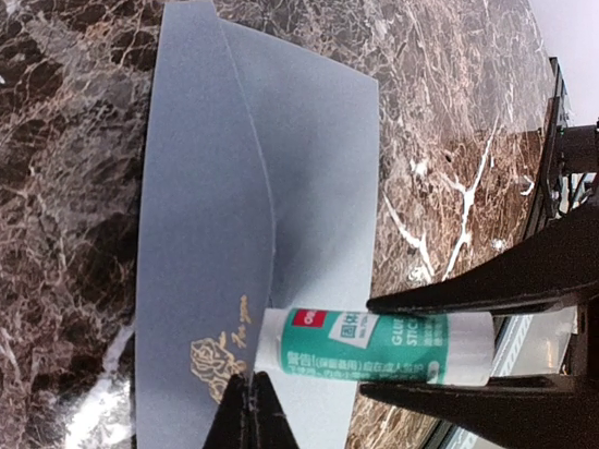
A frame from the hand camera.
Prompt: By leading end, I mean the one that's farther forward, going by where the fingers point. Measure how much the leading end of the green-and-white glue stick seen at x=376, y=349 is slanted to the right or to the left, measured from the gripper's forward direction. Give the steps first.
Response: Ends: left x=259, y=339; right x=494, y=349
Axis, right to left (right, down, forward): (-0.94, 0.02, 0.33)
Fingers: (-0.13, -0.49, 0.86)
Result: 66° left

